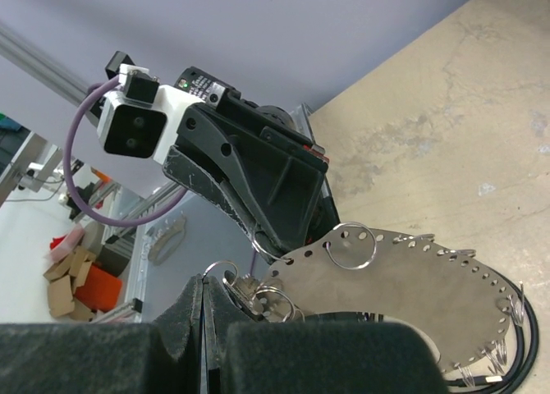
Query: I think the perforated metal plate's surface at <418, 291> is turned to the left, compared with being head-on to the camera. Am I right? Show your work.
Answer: Normal (right, down, forward): [0.26, 0.37, -0.89]
Result: no
